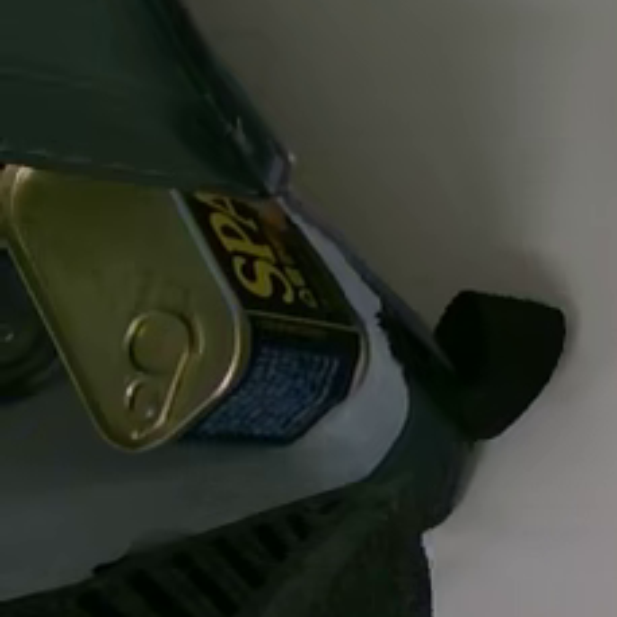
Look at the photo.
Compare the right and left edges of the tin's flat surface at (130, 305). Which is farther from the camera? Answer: left
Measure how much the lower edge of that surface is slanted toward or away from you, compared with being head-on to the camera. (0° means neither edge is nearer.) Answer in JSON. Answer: {"direction": "toward", "degrees": 9}
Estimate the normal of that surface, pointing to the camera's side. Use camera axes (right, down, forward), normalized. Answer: x=-0.66, y=-0.11, z=-0.74
